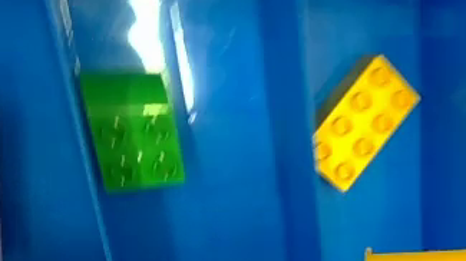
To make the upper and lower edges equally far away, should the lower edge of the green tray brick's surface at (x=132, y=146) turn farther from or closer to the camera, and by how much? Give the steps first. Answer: Normal (right, down, forward): (0.22, 0.08, -0.97)
Result: turn it closer to the camera by 6 degrees
